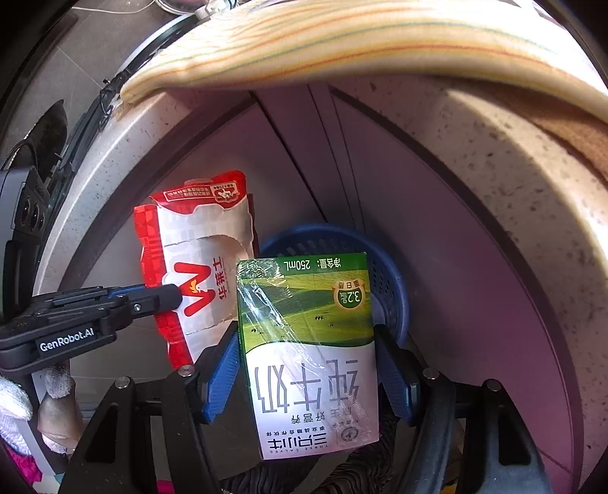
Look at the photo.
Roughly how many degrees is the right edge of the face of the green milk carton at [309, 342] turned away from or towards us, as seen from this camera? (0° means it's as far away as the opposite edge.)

4° away from us.

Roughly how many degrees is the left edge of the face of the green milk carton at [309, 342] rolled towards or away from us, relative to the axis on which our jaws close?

3° towards us.

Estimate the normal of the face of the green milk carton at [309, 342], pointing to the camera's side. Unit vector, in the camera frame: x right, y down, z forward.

(0.05, -0.24, -0.97)

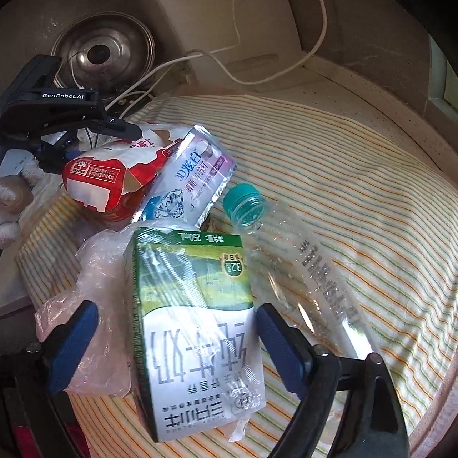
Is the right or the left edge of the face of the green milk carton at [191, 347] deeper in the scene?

The right edge.

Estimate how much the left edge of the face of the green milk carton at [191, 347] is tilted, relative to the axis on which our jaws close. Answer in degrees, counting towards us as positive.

16

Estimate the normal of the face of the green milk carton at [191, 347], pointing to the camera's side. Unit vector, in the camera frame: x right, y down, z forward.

(0.48, -0.39, -0.78)

